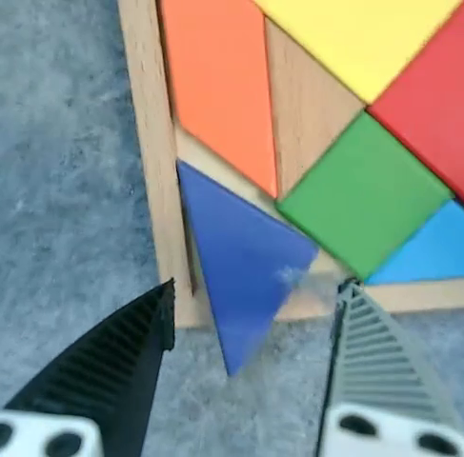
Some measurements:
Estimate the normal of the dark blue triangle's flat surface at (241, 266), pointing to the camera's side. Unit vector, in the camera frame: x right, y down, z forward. [0.02, 0.27, -0.96]
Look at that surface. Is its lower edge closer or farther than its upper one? farther
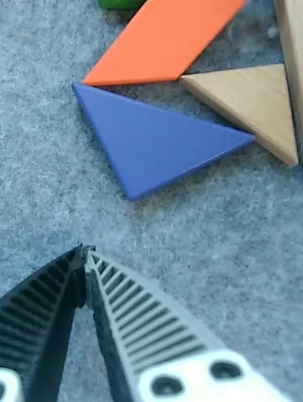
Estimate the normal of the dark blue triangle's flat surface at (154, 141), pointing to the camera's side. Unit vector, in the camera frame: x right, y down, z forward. [0.02, -0.09, -1.00]
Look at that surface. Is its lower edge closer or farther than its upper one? closer
